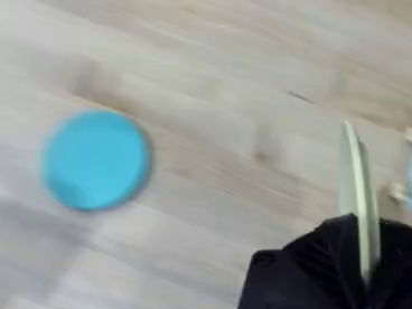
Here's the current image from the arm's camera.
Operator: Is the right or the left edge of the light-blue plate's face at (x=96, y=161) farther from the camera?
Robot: the left edge
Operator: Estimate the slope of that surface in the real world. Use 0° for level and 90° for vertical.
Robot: 2 deg
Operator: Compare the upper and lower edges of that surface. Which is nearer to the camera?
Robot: the lower edge
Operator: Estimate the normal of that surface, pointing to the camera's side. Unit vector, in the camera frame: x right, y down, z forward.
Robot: x=-0.34, y=-0.23, z=-0.91
